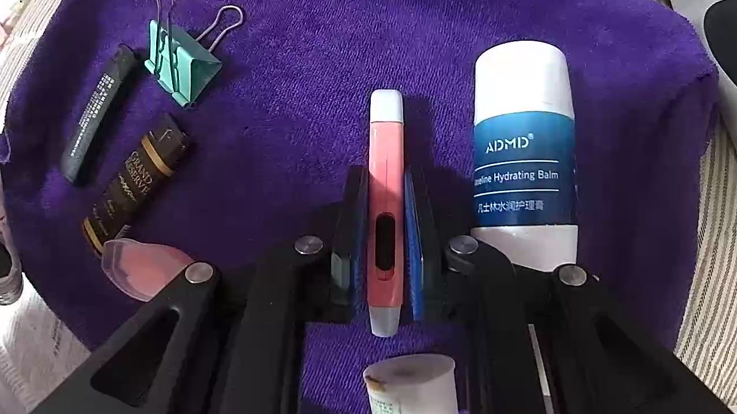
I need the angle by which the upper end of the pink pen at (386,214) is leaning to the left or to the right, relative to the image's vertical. 0 deg.
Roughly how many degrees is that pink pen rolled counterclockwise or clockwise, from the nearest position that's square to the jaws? 0 deg.
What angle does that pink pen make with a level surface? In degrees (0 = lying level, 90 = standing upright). 1 deg.
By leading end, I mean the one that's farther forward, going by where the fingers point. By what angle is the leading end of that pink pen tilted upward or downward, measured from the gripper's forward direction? 53 deg upward.
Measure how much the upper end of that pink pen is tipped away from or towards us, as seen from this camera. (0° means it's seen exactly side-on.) 2 deg away from us.
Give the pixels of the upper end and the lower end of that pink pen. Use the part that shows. (386,89) and (386,336)
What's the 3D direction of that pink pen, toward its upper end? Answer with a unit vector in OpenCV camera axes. (0.01, -1.00, 0.05)
